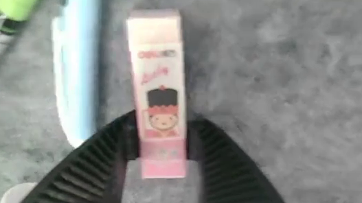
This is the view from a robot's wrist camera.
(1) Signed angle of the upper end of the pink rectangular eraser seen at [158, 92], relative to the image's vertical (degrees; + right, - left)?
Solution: -4
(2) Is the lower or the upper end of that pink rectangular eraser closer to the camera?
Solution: The upper end.
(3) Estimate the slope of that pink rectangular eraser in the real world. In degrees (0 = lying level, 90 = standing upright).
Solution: 5°.
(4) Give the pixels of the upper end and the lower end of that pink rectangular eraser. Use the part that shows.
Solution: [153, 10] and [164, 178]
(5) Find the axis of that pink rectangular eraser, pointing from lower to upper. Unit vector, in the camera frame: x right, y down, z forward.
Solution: x=-0.02, y=-0.83, z=-0.56
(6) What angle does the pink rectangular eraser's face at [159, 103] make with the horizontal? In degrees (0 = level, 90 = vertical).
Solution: 5°.
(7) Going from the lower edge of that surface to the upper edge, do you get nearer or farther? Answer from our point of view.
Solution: Nearer.
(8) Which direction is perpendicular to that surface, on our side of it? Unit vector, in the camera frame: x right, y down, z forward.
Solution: x=-0.04, y=0.56, z=-0.83
